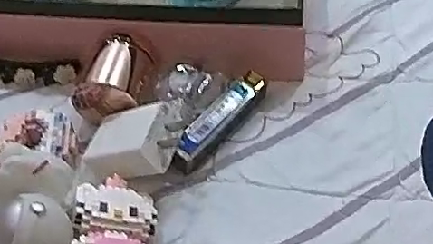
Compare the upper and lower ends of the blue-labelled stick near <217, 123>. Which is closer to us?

The lower end.

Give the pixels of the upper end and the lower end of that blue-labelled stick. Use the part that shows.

<260, 76> and <173, 169>

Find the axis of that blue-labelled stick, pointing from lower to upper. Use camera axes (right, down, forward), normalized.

[0.60, -0.65, 0.47]

